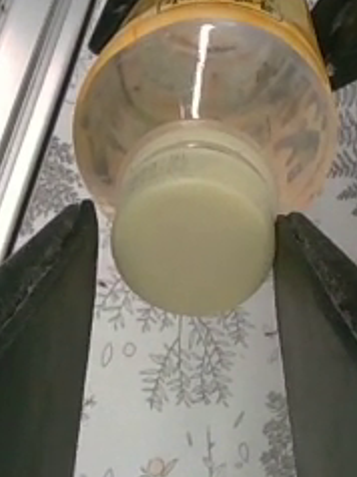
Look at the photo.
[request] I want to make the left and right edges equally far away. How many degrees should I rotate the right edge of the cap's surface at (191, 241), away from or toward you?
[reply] Turn it 2° away from me.
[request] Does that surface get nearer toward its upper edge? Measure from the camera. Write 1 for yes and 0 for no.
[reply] 1
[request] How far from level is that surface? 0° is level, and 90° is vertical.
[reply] 41°.
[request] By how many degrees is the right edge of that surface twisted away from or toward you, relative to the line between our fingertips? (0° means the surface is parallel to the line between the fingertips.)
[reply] 2° toward me.
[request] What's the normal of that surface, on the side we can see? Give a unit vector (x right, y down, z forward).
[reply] x=-0.05, y=0.46, z=-0.88
